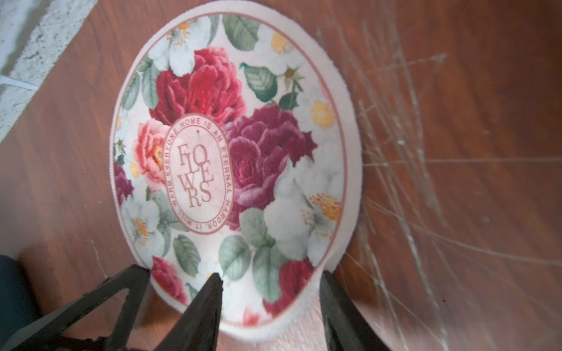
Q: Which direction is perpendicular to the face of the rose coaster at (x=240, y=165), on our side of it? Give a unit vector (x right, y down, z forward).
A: (-0.35, 0.10, -0.93)
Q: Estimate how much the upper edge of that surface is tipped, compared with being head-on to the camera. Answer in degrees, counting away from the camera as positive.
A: -4
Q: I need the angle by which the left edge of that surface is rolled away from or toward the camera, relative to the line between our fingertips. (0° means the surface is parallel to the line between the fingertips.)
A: 23 deg away from the camera.
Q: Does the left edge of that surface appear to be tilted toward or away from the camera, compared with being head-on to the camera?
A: Away from the camera.
